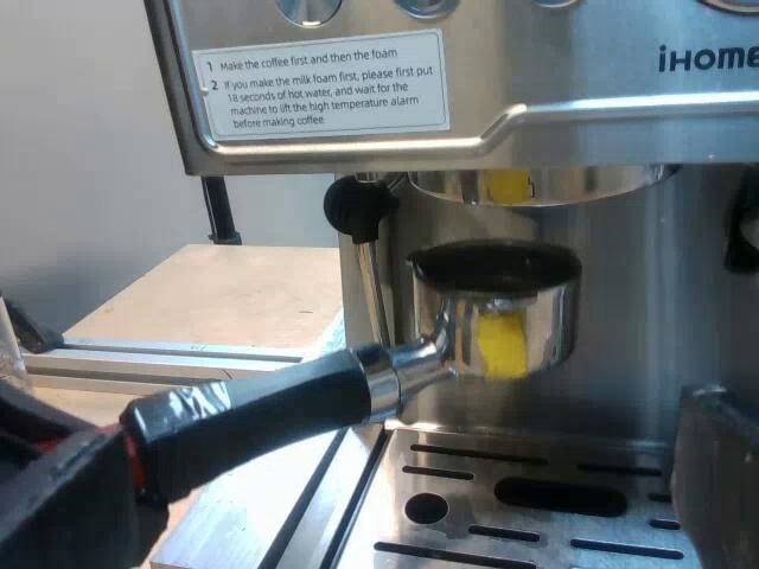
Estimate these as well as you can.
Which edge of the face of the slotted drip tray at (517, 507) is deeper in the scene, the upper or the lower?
The upper edge
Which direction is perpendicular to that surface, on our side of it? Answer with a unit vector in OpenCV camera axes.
[-0.11, -0.90, -0.43]
